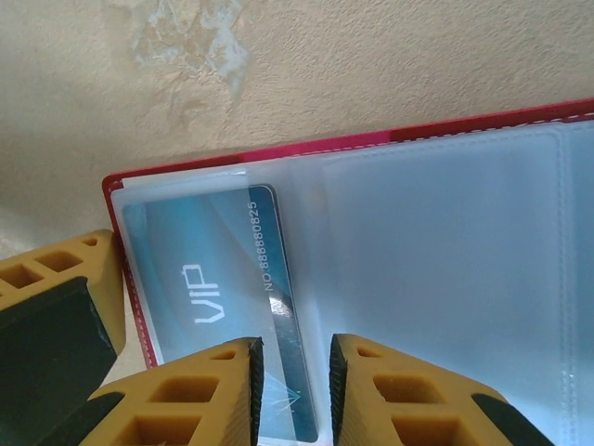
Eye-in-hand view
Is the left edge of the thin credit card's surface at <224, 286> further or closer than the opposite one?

further

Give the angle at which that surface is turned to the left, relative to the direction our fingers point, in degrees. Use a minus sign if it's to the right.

19

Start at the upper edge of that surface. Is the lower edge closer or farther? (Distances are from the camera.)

farther

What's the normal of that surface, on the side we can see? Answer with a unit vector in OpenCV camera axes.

[-0.32, 0.28, -0.90]

